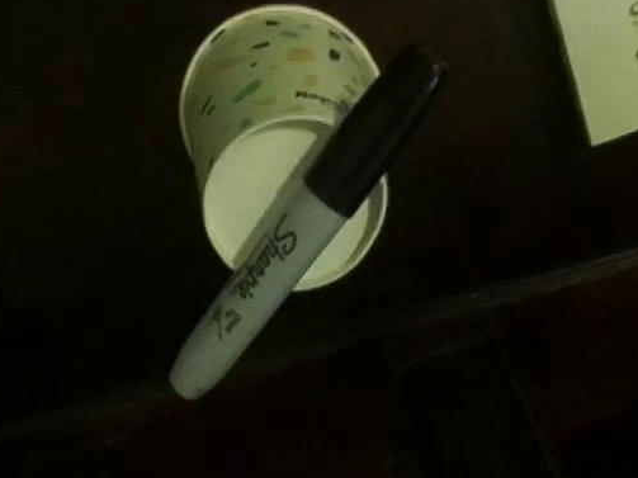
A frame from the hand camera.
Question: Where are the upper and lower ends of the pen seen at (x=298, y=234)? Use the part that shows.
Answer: (x=428, y=56) and (x=181, y=395)

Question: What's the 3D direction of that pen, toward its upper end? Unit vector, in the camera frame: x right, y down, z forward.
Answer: x=0.58, y=-0.78, z=-0.24

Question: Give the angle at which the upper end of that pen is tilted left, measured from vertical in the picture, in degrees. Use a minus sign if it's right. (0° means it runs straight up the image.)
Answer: -36

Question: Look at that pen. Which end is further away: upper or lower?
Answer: Lower

